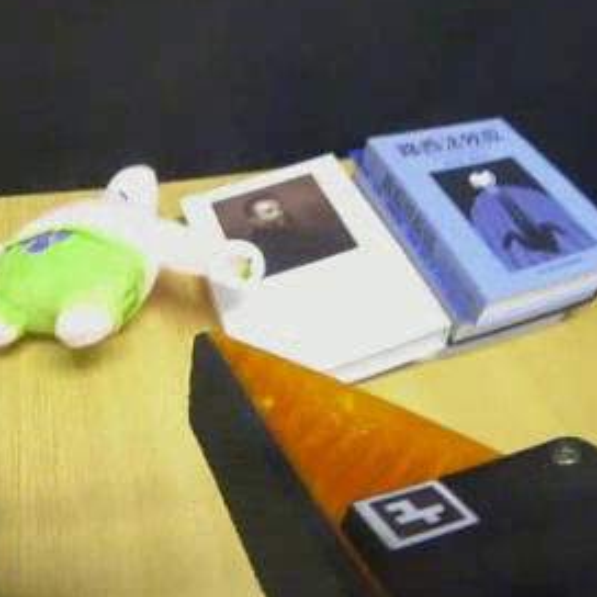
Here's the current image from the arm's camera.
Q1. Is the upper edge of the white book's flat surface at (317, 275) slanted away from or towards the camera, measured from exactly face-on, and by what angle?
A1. 40° away

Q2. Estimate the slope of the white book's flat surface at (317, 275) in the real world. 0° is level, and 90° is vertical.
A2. 15°

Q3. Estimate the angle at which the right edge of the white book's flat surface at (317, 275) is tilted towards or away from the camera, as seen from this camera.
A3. 6° towards

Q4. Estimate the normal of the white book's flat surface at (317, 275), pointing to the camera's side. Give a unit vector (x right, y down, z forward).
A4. [-0.09, -0.61, -0.79]

